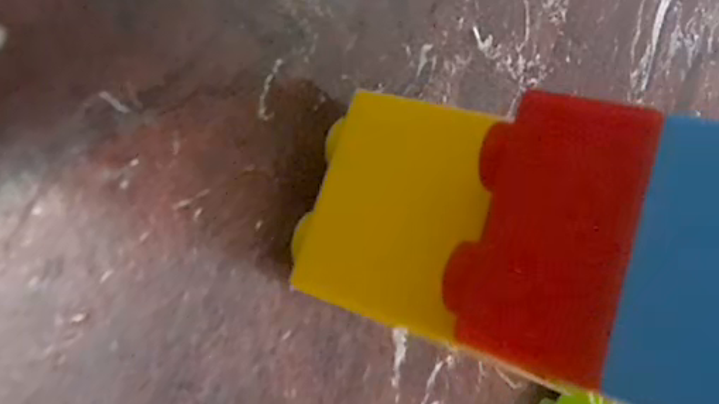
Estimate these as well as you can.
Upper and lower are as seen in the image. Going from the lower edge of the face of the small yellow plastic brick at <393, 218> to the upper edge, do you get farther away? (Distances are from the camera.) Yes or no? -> yes
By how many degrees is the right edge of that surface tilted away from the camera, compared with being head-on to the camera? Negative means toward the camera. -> -43
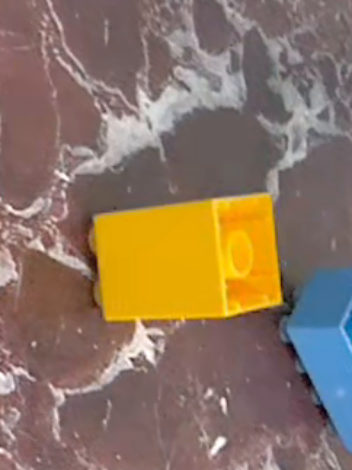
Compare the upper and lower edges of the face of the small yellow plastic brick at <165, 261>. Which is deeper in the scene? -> lower
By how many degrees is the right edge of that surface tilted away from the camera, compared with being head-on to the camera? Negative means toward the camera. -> -25
